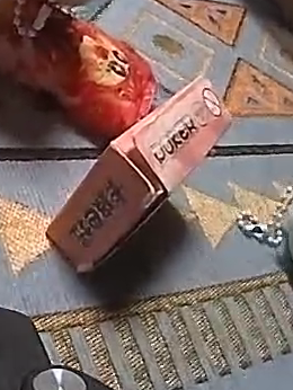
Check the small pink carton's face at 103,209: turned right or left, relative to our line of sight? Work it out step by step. Normal (right, down, forward): (-0.51, 0.36, -0.78)
Result: left
